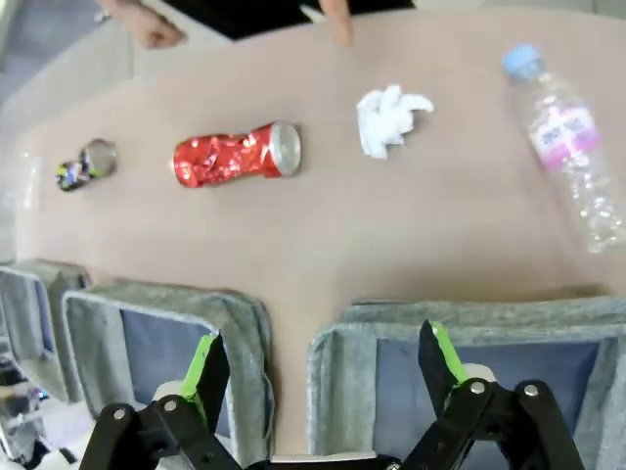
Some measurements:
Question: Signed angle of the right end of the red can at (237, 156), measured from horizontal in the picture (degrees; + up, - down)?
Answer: 8

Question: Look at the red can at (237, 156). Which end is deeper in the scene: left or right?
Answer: Left

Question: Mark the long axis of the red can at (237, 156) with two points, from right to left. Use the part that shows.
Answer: (300, 148) and (174, 166)

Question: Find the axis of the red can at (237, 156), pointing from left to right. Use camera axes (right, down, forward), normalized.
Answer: (0.92, 0.00, -0.39)

